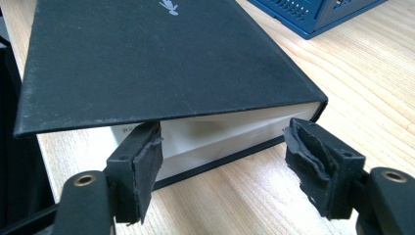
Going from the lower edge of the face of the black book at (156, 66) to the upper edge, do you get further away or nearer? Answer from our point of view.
further away
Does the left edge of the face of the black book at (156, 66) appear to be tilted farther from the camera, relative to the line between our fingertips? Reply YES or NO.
NO
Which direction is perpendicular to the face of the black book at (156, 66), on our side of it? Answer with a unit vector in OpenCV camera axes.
(0.18, -0.67, -0.72)
